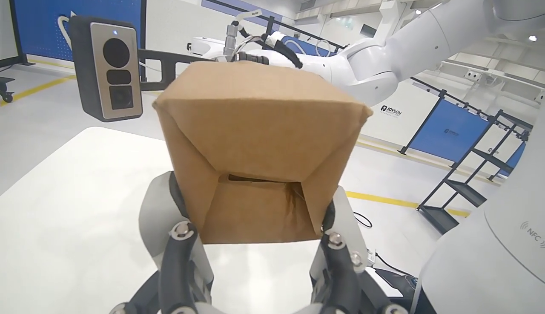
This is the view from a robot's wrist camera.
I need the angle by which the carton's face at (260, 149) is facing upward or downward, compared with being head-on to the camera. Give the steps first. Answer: Normal (right, down, forward): (0.10, 0.53, -0.84)
Result: 30 deg down
